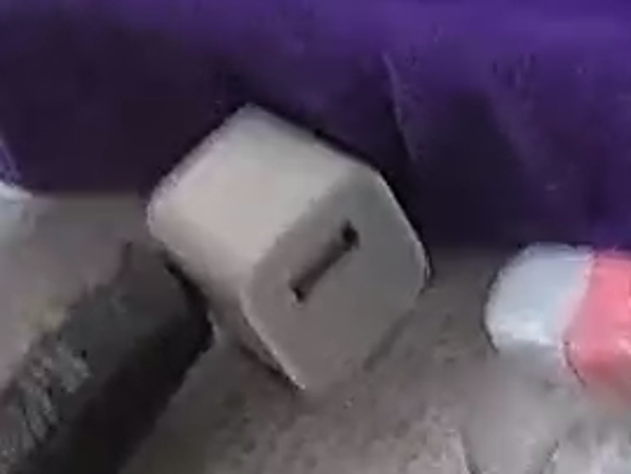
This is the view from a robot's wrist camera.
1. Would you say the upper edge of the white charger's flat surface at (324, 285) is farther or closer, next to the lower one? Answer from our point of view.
closer
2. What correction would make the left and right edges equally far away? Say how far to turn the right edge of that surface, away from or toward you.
turn it toward me by 32 degrees
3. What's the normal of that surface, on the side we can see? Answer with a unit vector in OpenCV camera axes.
x=0.49, y=0.32, z=-0.81
